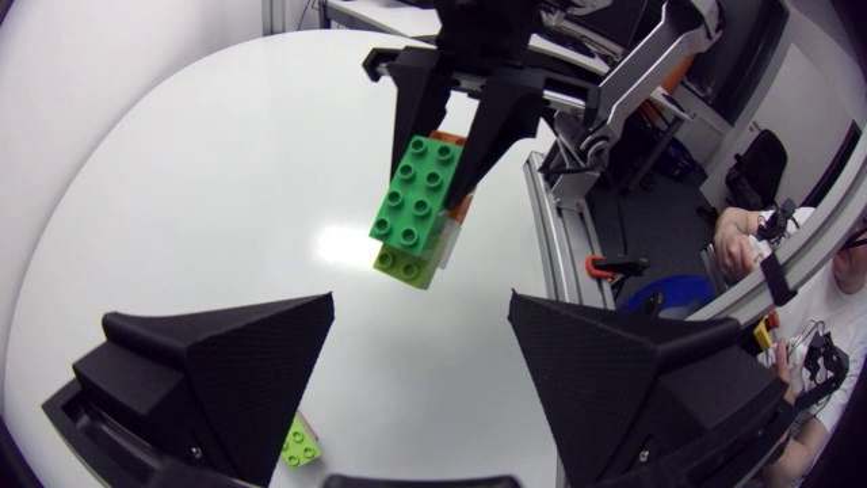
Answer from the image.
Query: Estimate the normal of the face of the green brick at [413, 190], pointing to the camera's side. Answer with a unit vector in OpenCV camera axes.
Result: [-0.17, -0.16, -0.97]
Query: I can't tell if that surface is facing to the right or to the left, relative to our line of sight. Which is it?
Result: left
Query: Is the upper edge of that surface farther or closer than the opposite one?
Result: farther
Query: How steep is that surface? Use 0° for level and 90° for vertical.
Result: 32 deg
